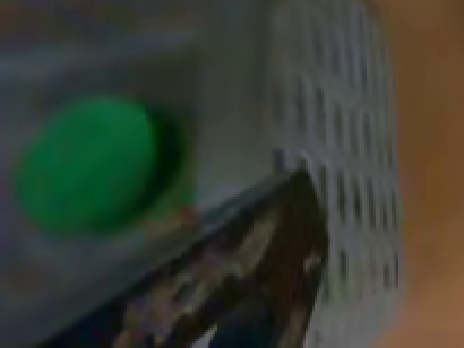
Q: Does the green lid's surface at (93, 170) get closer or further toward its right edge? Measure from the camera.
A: closer
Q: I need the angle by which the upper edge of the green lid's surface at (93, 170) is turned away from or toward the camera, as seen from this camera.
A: 13 degrees away
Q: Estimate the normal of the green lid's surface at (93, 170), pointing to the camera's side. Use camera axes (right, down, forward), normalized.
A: [-0.43, -0.17, -0.89]
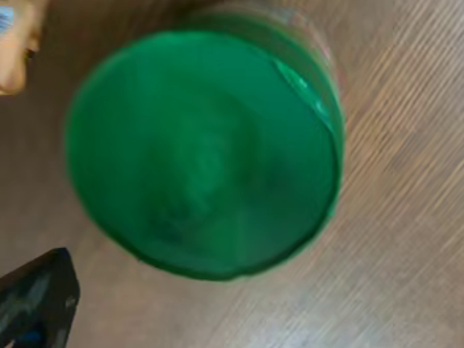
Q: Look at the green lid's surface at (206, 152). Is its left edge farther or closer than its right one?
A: farther
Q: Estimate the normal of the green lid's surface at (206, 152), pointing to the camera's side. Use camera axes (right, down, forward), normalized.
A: [-0.21, 0.45, -0.87]
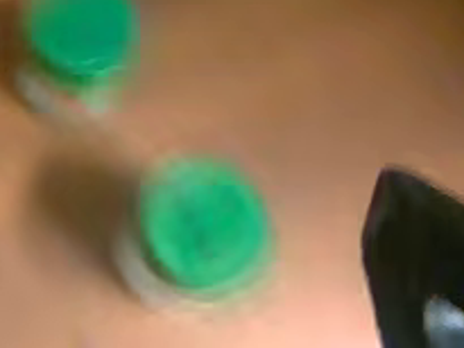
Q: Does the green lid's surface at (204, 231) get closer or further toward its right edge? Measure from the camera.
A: further
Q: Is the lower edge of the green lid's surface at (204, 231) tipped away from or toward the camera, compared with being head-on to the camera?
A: toward
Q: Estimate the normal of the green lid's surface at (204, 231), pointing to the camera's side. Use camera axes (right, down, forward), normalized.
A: [0.32, -0.32, -0.89]
